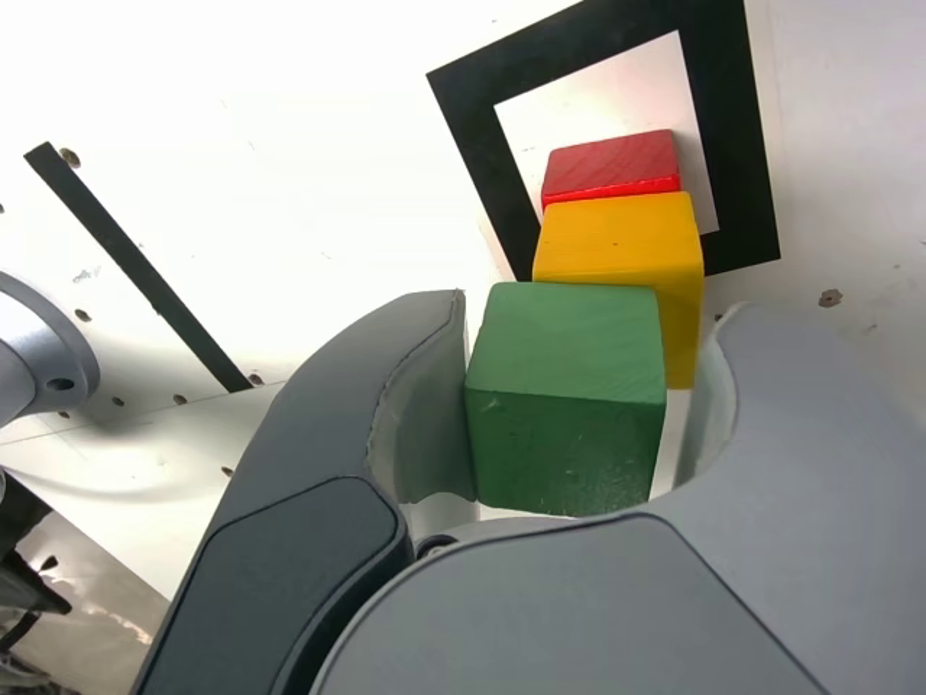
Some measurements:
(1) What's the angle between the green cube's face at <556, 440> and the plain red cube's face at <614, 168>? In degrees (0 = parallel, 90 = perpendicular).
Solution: 82 degrees
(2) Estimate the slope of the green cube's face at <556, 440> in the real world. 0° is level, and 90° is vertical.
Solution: 6 degrees
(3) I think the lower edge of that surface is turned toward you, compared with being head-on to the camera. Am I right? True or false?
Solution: false
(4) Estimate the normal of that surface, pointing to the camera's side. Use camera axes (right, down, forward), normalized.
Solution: (-0.23, 0.53, -0.82)
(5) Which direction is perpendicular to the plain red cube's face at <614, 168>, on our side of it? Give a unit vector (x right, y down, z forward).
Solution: (-0.26, -0.76, -0.59)
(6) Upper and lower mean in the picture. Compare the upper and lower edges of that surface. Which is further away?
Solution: the upper edge
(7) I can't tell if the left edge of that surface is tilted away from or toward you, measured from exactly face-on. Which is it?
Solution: away from me
